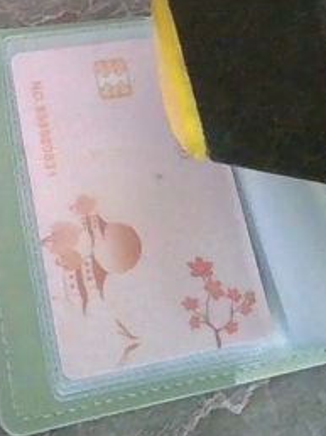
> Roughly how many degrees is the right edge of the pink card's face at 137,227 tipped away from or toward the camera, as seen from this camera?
10 deg away
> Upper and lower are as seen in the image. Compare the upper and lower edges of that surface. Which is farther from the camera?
upper
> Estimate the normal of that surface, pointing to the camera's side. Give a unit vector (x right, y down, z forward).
[0.21, -0.20, -0.96]
